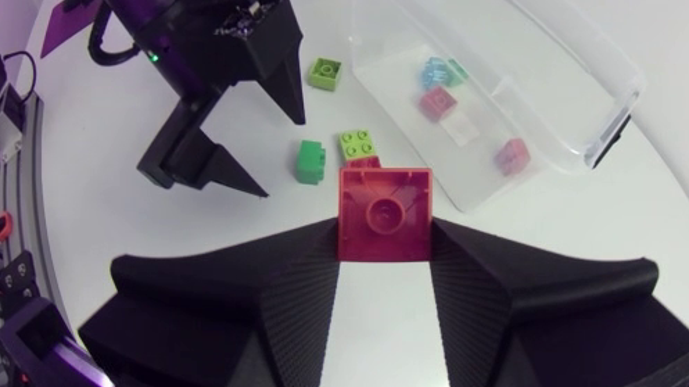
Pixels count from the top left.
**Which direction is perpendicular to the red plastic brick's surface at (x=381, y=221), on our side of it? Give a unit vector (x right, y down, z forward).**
(-0.11, -0.06, -0.99)

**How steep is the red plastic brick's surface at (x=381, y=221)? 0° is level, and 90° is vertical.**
21 deg

